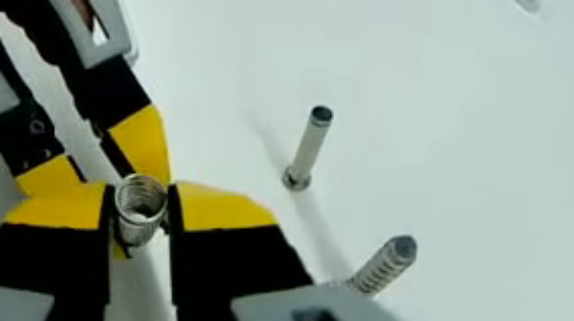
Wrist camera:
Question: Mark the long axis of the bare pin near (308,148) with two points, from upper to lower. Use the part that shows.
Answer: (324,106) and (291,189)

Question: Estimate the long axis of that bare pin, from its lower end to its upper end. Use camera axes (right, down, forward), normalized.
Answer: (0.19, -0.57, -0.80)

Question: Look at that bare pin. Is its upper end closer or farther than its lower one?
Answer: Closer

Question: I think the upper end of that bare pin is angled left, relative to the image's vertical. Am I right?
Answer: No

